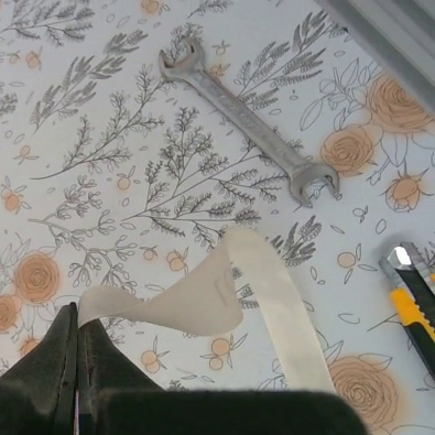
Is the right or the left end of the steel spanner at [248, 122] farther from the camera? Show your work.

Ends: right [331, 201]; left [165, 45]
Axis, left to right (right, down, forward): x=0.65, y=0.73, z=-0.20
Result: left

